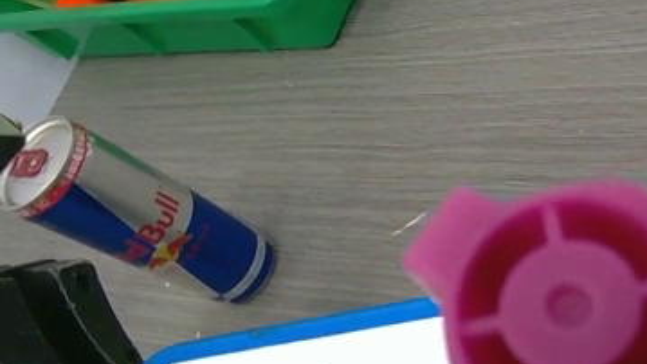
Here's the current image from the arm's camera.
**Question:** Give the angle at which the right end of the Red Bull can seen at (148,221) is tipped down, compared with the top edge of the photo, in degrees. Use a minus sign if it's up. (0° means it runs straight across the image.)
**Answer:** 26

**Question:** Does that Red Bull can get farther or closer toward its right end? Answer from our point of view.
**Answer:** Farther.

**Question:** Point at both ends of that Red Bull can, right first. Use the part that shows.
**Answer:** (267,280) and (5,151)

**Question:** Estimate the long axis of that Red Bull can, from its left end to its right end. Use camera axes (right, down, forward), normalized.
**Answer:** x=0.66, y=0.48, z=0.58

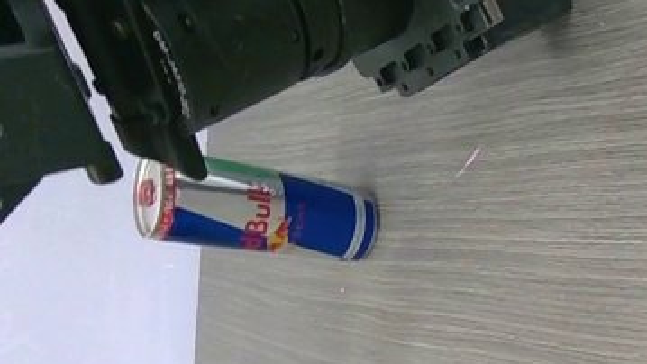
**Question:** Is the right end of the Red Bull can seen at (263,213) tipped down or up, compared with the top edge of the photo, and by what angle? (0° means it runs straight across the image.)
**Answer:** 4 deg down.

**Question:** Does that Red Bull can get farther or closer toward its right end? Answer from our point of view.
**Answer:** Farther.

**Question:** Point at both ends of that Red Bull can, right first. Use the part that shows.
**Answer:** (378,222) and (134,203)

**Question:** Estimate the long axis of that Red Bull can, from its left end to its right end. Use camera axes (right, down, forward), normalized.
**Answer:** x=0.91, y=0.07, z=0.42

